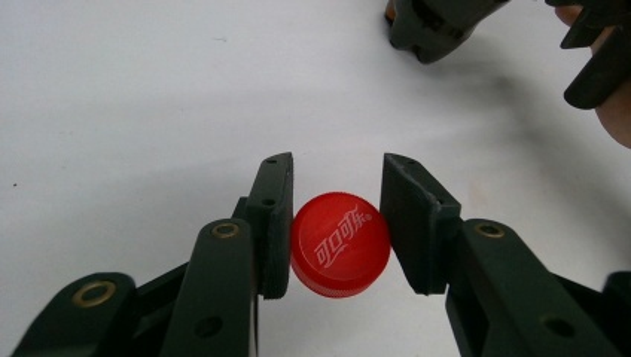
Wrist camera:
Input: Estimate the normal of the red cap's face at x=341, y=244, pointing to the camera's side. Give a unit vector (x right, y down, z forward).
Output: (0.11, -0.31, -0.94)
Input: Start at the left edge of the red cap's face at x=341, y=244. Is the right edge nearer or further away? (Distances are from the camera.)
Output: Further away
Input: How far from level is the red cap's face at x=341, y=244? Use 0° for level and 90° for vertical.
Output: 17°
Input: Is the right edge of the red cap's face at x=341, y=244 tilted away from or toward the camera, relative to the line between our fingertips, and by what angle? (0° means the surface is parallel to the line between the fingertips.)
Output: 7° away
